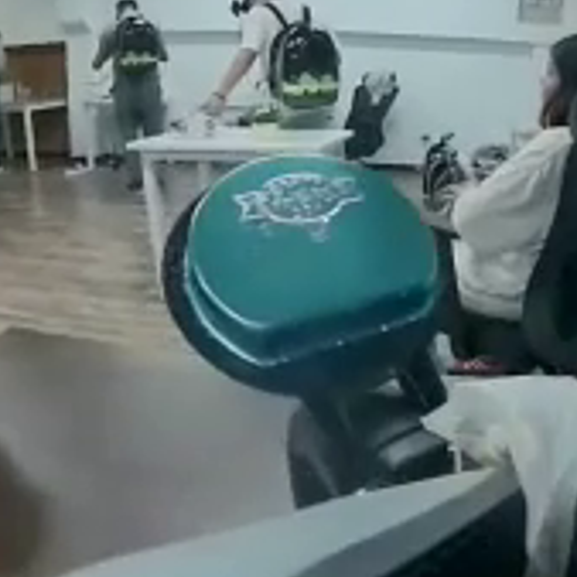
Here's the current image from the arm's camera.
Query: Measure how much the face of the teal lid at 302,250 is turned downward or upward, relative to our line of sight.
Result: 33 degrees up.
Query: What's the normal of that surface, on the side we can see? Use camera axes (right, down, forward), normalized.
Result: x=-0.02, y=-0.49, z=-0.87
